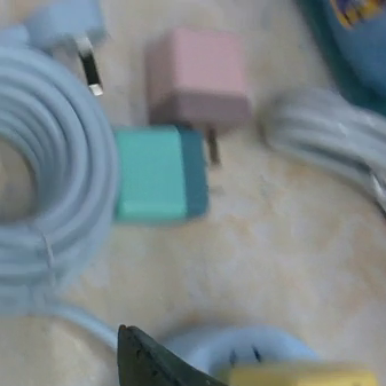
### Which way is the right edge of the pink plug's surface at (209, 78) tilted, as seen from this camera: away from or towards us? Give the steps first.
Normal (right, down, forward): (0.57, -0.25, -0.78)
Result: Away from us.

